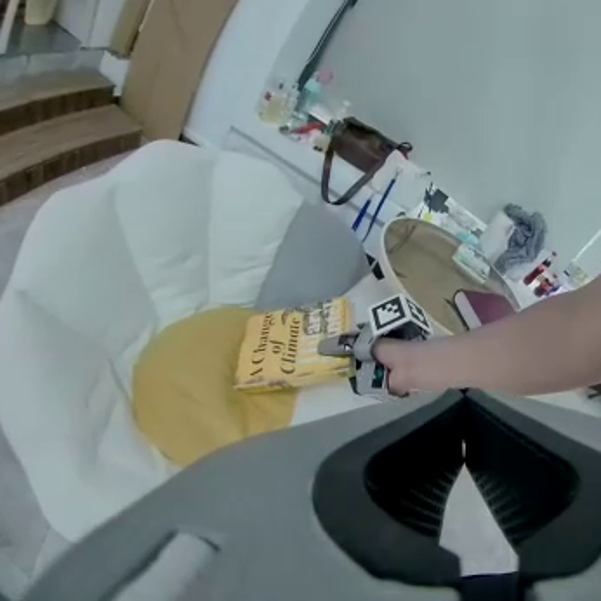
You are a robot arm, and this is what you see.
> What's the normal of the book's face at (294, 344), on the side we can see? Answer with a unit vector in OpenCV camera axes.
x=-0.53, y=-0.54, z=-0.65
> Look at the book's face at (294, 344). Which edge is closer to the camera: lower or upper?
lower
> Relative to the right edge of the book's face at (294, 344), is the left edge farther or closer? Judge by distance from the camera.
farther
